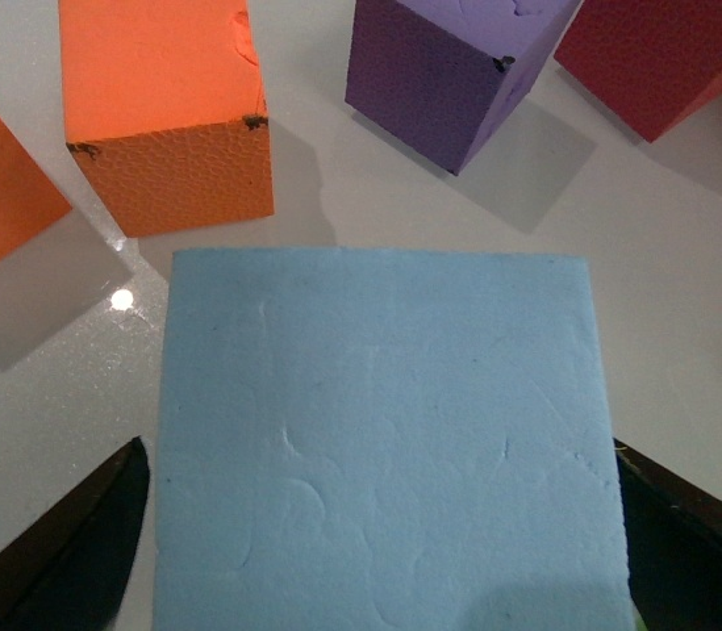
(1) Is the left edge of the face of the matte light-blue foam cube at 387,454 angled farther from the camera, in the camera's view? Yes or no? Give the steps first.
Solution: Normal (right, down, forward): [0.14, -0.29, -0.95]
Result: No.
